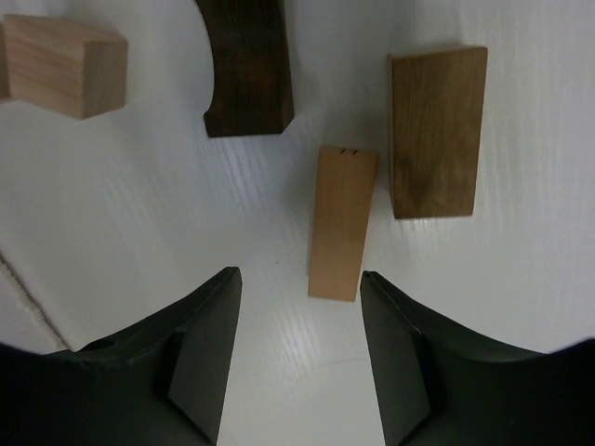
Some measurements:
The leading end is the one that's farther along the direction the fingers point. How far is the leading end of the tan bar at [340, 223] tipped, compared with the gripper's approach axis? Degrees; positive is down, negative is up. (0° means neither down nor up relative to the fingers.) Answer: -68
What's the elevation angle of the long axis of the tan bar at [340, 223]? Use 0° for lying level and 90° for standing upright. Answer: 2 deg
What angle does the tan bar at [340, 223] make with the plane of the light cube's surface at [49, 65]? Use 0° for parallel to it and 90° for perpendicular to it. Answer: 3 deg
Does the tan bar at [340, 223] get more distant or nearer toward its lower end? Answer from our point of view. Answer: more distant
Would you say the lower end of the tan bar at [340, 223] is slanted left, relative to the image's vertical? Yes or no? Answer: yes
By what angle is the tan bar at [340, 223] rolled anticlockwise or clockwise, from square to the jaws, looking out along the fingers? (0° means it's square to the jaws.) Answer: clockwise by 6 deg
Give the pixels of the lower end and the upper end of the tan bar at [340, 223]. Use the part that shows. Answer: [329, 299] and [351, 147]
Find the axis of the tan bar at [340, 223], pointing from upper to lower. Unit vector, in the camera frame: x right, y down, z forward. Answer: [-0.08, 0.90, 0.44]
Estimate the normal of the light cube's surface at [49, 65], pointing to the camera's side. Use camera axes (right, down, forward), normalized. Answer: [-0.08, 0.47, -0.88]
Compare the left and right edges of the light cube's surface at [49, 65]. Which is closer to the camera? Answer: right
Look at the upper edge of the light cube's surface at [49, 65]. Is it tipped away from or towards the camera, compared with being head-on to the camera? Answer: towards
